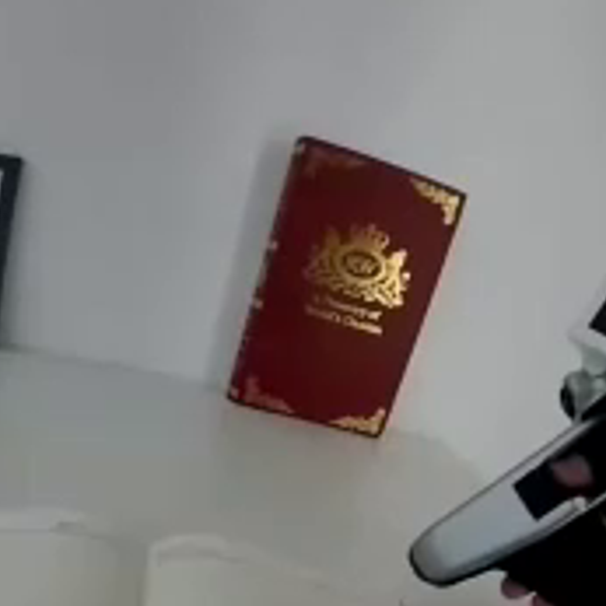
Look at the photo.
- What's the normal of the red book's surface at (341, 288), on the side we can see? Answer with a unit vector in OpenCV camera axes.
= [0.13, 0.09, -0.99]
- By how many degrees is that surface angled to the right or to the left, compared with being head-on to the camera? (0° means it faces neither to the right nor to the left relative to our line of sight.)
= 11° right
